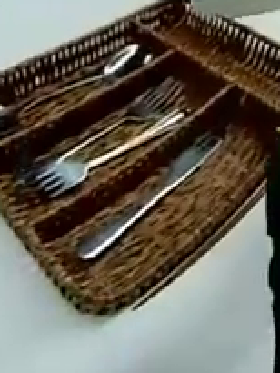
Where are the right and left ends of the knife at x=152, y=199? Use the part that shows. x=216, y=134 and x=82, y=257
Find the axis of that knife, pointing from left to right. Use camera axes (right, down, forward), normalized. x=0.64, y=-0.58, z=0.50
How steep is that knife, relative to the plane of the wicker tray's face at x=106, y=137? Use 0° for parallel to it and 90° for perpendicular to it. 2°.
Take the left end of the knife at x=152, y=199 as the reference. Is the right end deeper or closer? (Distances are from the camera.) Deeper.
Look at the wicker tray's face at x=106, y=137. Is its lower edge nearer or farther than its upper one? Nearer.
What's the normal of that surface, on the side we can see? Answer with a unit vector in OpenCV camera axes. x=0.13, y=-0.53, z=-0.84
